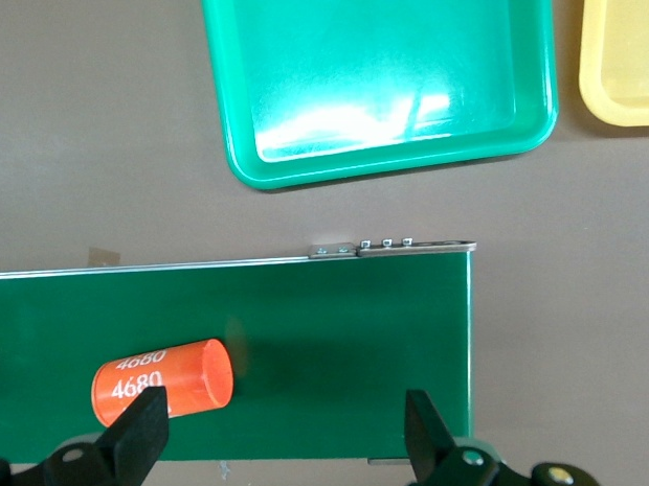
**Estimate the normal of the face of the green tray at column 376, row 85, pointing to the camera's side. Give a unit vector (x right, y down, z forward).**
(-0.06, 0.11, -0.99)

